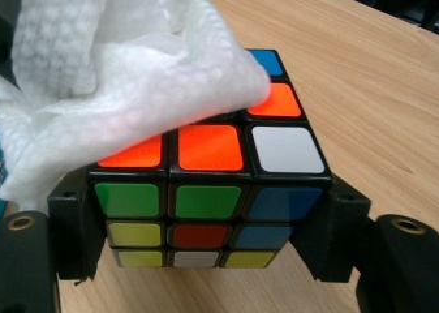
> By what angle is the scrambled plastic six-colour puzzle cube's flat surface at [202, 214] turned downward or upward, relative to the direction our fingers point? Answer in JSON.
{"direction": "down", "degrees": 29}
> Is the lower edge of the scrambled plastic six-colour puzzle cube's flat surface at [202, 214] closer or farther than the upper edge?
Farther
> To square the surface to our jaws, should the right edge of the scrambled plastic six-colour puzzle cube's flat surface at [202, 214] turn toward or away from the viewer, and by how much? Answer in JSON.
{"turn": "away", "degrees": 1}
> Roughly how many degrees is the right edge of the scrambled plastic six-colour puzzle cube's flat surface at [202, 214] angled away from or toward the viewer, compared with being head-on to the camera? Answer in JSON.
{"direction": "away", "degrees": 7}
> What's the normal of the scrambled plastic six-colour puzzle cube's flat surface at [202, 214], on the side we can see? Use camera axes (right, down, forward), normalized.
(0.11, 0.72, -0.69)
